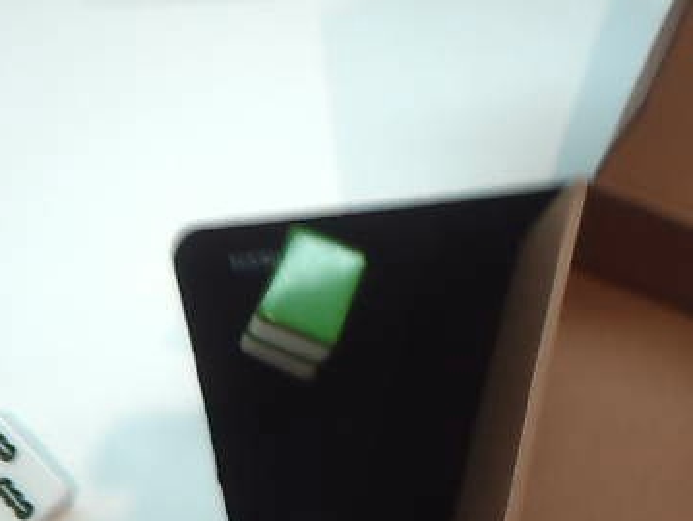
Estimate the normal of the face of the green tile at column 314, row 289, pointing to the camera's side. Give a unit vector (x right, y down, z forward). (0.24, -0.45, -0.86)
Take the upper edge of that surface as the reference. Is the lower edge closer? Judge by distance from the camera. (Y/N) Y
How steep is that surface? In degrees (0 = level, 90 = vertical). 2°
